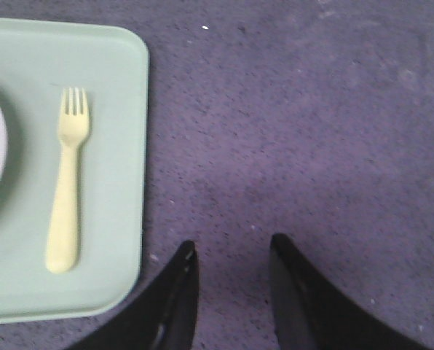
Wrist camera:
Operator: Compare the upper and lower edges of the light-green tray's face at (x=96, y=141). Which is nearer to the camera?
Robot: Lower.
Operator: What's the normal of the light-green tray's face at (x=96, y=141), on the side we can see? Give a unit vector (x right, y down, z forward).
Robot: (0.14, -0.35, -0.93)
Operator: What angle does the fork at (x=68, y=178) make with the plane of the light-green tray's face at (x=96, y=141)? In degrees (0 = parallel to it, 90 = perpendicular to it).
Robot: 1°.
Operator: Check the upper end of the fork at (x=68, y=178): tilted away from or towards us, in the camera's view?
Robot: Away.
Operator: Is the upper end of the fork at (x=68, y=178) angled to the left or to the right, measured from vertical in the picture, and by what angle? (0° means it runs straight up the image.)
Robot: Right by 6°.
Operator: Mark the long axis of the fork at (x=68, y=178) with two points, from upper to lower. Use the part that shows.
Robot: (x=77, y=87) and (x=58, y=273)
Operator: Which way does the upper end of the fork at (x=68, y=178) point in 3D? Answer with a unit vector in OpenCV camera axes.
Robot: (-0.06, -0.93, 0.36)
